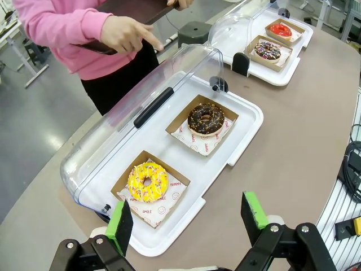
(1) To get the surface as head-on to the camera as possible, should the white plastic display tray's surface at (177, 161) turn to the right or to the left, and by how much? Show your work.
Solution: Normal (right, down, forward): (-0.15, -0.49, -0.86)
Result: Turn it 10 degrees right.
